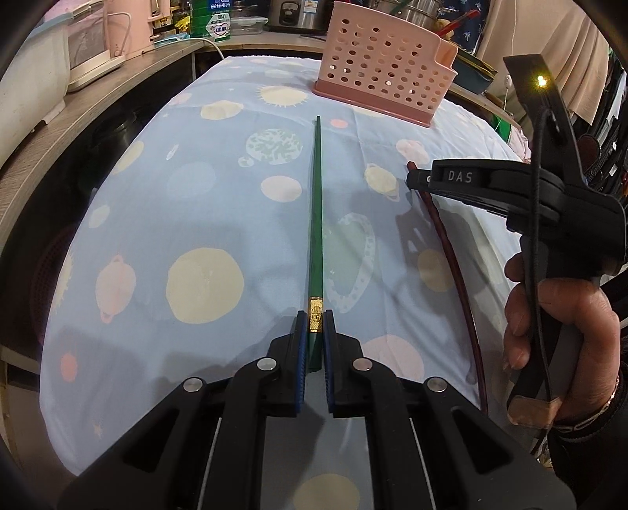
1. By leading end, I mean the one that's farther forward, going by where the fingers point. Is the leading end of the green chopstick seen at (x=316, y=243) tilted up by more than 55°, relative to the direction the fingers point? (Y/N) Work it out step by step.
Ends: upper (x=317, y=116); lower (x=314, y=371)
Axis, lower to upper (right, down, forward): x=0.01, y=-0.85, z=0.52
Fingers: x=-0.01, y=-0.27, z=0.96
Result: N
